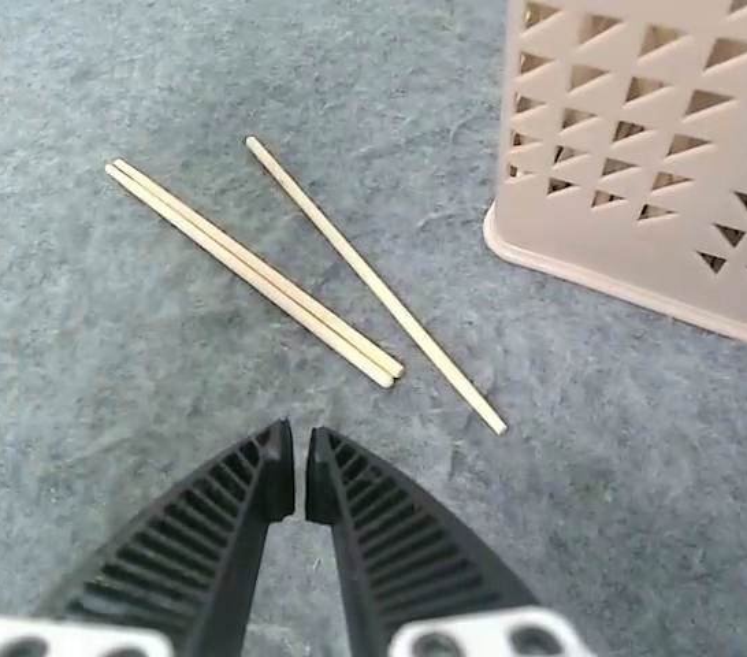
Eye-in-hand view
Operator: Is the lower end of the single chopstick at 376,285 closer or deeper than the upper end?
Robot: Closer
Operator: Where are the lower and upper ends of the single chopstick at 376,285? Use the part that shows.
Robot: 503,432 and 248,137
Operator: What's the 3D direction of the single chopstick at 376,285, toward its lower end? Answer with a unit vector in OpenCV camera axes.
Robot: x=0.57, y=0.69, z=-0.44
